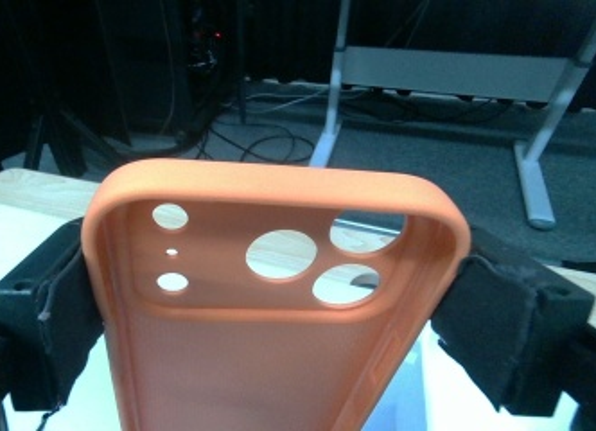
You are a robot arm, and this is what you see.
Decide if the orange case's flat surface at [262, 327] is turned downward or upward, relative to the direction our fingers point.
Downward.
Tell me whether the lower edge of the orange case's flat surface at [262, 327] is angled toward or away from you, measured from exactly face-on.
Away from me.
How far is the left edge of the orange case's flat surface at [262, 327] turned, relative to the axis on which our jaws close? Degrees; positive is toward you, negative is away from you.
0
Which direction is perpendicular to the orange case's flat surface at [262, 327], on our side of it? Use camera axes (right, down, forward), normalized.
(0.16, 0.51, -0.85)
